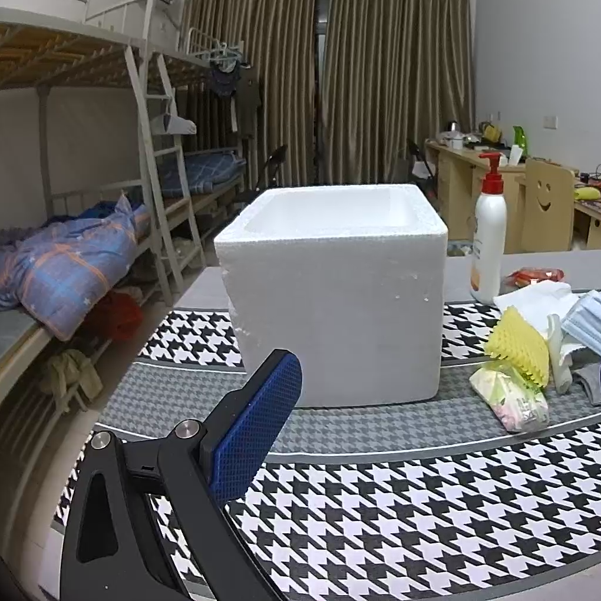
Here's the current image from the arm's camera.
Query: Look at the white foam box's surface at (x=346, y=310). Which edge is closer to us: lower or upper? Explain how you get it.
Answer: Normal (right, down, forward): [-0.11, 0.49, -0.87]
Result: upper
